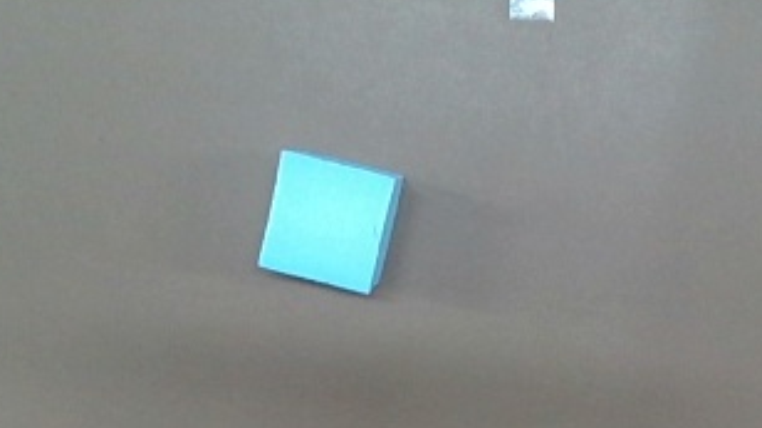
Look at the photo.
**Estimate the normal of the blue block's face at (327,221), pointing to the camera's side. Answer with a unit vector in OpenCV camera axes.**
x=-0.11, y=0.02, z=-0.99

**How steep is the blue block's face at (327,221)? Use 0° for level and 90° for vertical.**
3°.

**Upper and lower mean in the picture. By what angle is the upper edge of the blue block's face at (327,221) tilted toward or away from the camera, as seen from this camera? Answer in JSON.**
{"direction": "toward", "degrees": 2}

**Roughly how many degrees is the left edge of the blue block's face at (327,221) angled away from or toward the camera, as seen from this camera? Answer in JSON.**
{"direction": "away", "degrees": 9}

